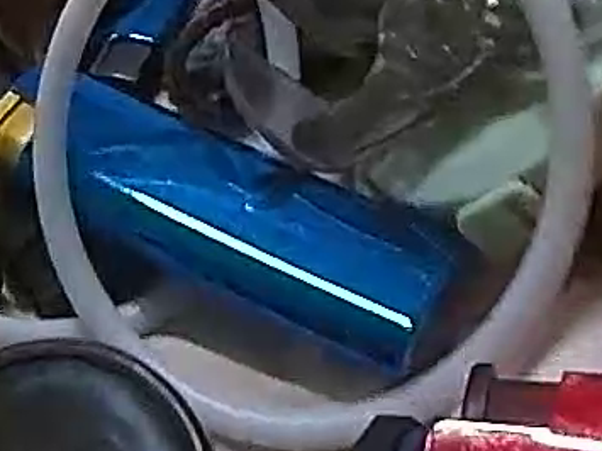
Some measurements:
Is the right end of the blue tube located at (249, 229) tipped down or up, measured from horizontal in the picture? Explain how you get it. Ends: right (452, 317); left (51, 134)
Result: Down.
